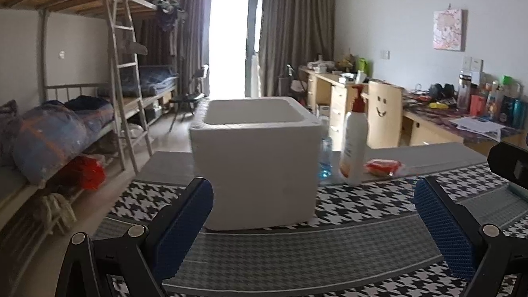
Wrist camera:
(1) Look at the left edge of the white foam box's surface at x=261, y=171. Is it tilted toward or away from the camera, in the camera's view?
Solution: Toward the camera
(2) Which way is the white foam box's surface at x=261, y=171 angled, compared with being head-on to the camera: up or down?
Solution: Down
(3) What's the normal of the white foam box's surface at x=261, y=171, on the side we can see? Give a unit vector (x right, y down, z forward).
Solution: [0.15, 0.41, -0.90]
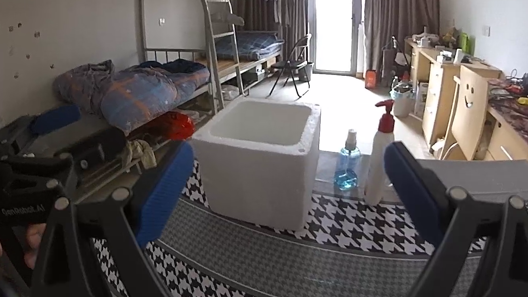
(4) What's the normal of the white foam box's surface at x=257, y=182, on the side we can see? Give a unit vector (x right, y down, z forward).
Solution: [-0.31, 0.53, -0.79]
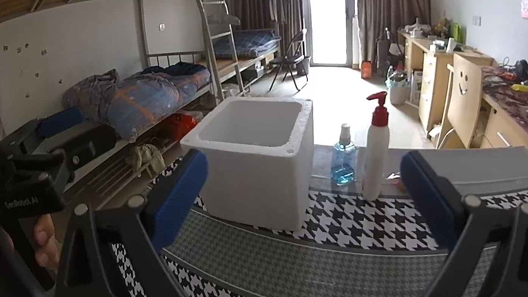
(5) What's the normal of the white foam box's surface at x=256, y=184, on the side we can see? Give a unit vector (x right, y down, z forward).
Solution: [-0.28, 0.58, -0.76]
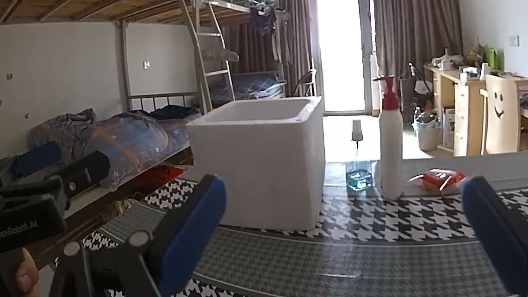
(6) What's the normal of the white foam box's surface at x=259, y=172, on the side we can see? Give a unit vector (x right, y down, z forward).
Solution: [-0.29, 0.35, -0.89]
